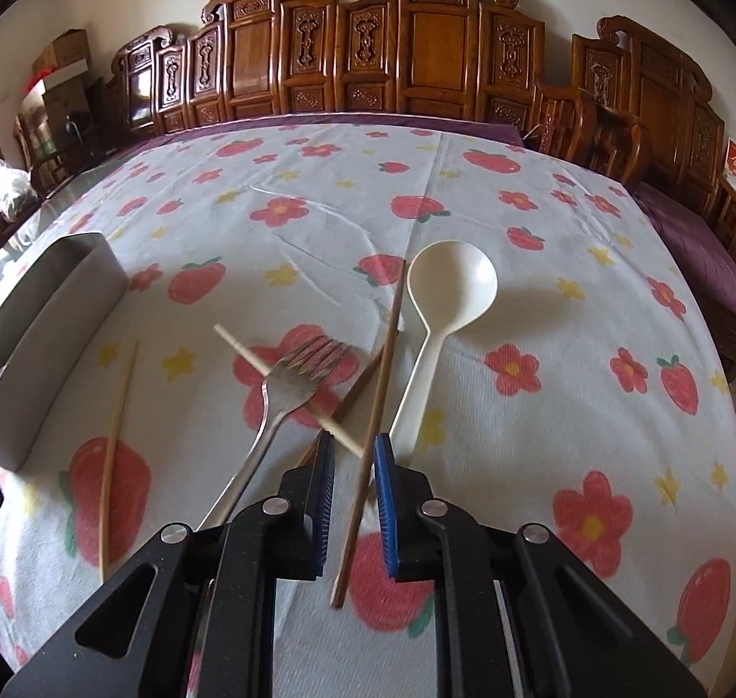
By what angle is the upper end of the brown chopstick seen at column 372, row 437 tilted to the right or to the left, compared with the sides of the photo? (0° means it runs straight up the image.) right by 11 degrees
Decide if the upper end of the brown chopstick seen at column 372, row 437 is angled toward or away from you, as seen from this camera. away
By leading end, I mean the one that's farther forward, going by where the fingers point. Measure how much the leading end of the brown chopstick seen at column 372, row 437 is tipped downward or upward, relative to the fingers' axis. up by 42 degrees
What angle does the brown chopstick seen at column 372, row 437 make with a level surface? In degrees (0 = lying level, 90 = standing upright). 0 degrees
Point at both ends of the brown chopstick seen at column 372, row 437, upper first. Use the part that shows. column 403, row 262 and column 334, row 608
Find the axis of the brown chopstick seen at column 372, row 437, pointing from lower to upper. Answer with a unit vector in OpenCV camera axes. (0.18, -0.79, 0.58)
